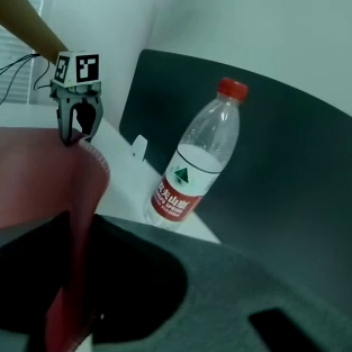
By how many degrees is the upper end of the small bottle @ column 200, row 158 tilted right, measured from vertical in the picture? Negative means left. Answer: 29
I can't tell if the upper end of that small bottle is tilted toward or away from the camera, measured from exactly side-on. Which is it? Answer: toward
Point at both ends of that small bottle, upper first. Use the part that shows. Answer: column 236, row 80 and column 154, row 226
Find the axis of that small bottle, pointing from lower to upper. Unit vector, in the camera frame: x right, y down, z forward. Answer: [0.48, -0.80, -0.36]
